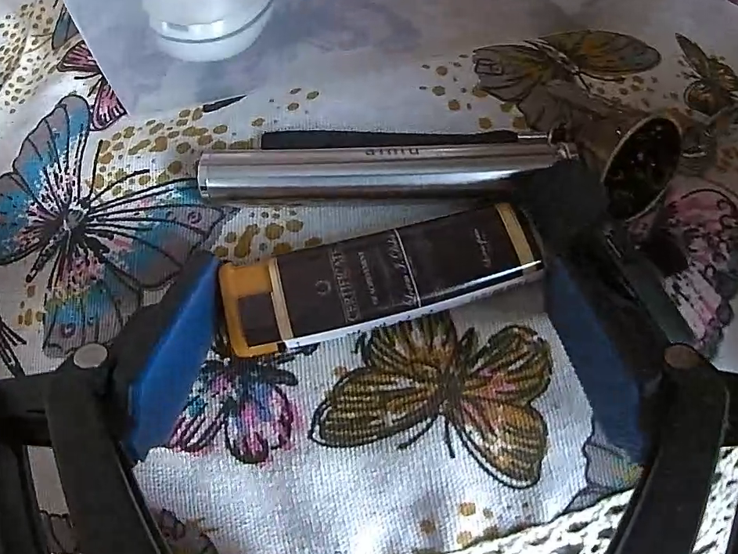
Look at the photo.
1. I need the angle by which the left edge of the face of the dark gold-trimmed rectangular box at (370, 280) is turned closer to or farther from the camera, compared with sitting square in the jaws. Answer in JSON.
{"direction": "closer", "degrees": 2}
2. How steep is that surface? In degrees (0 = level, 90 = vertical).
5°
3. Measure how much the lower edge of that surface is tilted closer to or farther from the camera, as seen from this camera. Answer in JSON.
{"direction": "closer", "degrees": 16}
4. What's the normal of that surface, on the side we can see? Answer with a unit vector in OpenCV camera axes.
[0.01, -0.28, -0.96]
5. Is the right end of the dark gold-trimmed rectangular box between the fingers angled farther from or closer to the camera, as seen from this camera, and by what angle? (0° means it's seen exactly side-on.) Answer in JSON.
{"direction": "farther", "degrees": 6}
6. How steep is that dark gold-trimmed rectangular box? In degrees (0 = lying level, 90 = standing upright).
0°
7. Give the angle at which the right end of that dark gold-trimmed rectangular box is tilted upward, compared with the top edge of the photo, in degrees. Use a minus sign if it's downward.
15
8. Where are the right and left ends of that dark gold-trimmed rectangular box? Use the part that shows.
(534, 232) and (222, 315)
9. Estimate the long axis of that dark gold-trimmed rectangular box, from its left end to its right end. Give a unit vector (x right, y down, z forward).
[0.96, -0.26, 0.08]
